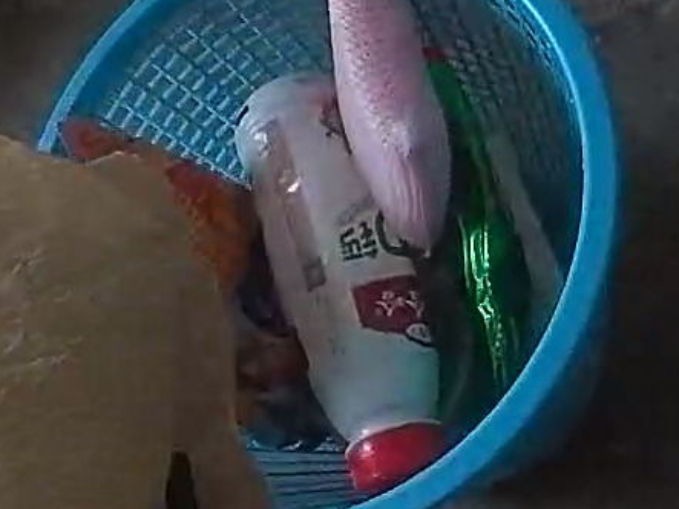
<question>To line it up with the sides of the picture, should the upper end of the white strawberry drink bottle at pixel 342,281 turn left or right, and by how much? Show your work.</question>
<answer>Ends: upper 265,84; lower 412,481
Result: Turn it 20° right</answer>
